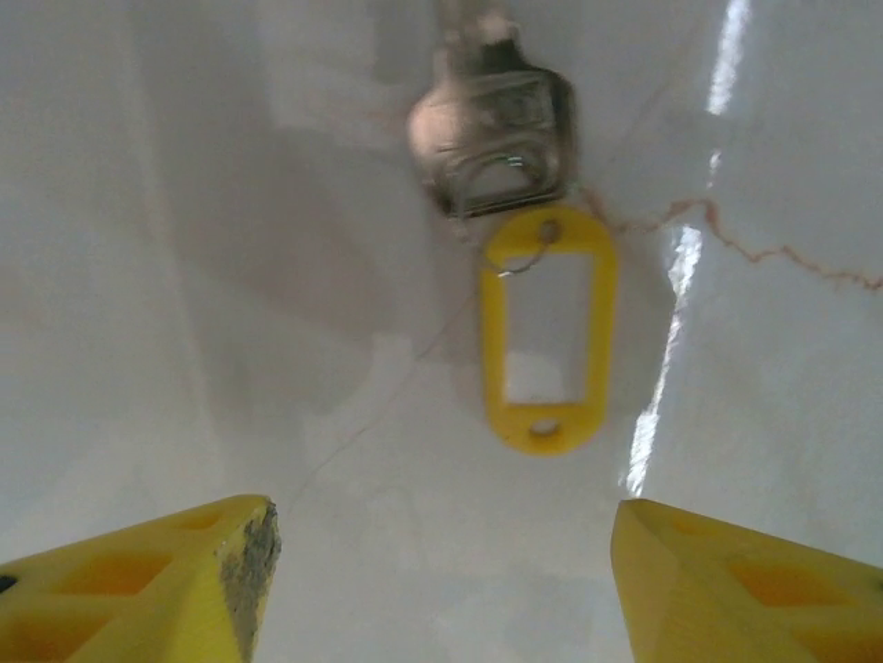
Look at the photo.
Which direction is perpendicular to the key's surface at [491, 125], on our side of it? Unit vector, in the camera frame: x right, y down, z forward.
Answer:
[-0.08, 0.40, -0.91]
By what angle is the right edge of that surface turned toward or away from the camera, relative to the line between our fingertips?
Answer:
toward the camera by 4°
